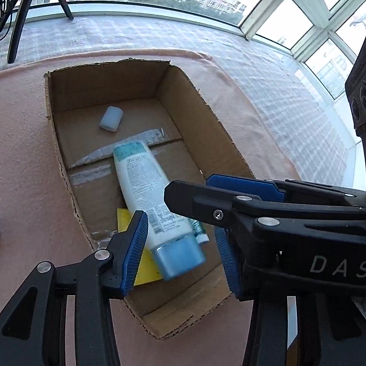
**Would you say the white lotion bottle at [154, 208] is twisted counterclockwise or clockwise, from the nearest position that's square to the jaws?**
Counterclockwise

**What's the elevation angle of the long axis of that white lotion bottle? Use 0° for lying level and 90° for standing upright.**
7°

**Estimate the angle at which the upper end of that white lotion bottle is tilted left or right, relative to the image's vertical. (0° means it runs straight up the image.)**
26° left

